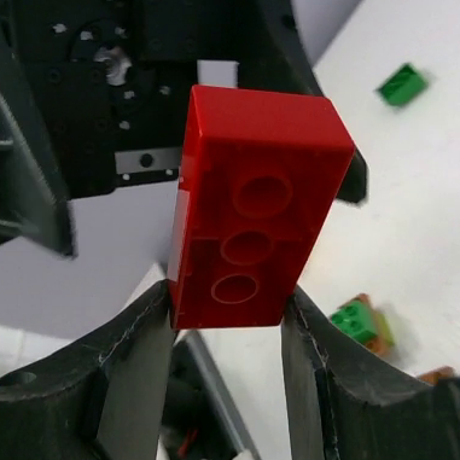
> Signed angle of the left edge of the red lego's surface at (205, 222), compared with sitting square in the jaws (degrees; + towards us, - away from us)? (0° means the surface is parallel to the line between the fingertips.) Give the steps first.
Normal (right, down, forward): (0.13, 0.69, -0.71)
Line between the fingertips: (1.00, 0.00, -0.04)
Result: 9
